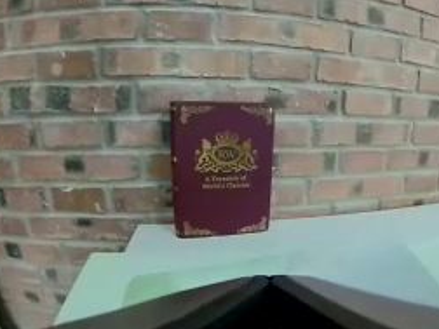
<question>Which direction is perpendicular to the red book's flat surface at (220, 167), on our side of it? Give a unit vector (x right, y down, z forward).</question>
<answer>(0.10, 0.26, -0.96)</answer>
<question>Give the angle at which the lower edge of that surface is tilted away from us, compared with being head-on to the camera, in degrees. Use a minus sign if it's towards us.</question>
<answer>16</answer>
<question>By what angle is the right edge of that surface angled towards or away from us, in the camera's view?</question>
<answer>6° away</answer>
